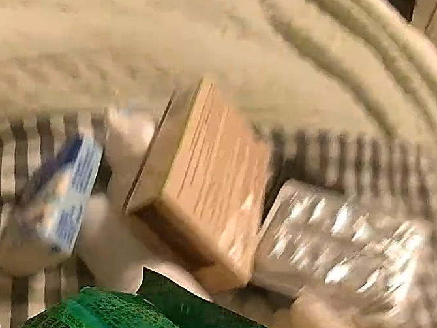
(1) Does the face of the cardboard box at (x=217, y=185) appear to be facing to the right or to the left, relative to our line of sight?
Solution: to the right
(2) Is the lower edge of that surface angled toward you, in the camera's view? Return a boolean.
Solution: true
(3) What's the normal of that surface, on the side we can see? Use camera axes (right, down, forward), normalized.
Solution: (0.78, -0.31, -0.54)
